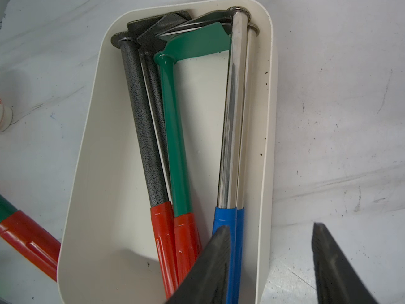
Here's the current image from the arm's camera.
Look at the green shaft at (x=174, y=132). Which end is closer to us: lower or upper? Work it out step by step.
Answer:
Ends: lower (x=185, y=214); upper (x=163, y=51)
Axis, upper to lower (right, down, forward): (0.18, 0.96, -0.22)
Result: the lower end
